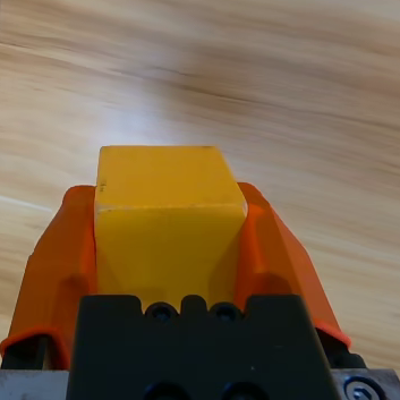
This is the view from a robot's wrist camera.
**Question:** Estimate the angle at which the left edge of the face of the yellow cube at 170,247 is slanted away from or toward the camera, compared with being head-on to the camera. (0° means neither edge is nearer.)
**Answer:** 7° toward

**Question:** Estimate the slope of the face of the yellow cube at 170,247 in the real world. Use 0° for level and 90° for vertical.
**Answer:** 13°

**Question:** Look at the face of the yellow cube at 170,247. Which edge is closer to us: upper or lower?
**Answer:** Upper

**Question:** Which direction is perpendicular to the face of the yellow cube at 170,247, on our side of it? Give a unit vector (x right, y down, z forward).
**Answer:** (0.16, 0.49, -0.86)

